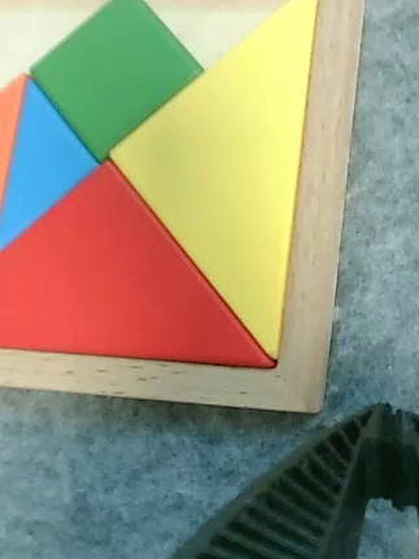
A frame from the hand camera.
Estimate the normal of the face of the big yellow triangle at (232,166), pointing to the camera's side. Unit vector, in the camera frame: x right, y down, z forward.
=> (-0.41, -0.20, -0.89)
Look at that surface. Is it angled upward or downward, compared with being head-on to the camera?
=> Up
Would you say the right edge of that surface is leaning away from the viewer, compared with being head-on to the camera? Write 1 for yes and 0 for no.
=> 0
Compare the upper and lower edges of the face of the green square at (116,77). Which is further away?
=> Upper
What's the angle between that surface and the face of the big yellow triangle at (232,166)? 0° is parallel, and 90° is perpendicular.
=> 1 deg
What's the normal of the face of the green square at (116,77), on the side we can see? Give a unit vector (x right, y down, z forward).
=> (-0.42, -0.22, -0.88)
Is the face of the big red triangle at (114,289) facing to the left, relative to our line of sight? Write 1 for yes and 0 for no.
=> 1
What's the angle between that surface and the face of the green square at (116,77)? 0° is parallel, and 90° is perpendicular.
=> 2 deg
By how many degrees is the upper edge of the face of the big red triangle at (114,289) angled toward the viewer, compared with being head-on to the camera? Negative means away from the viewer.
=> -12
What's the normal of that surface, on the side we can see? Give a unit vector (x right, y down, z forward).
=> (-0.44, -0.19, -0.88)
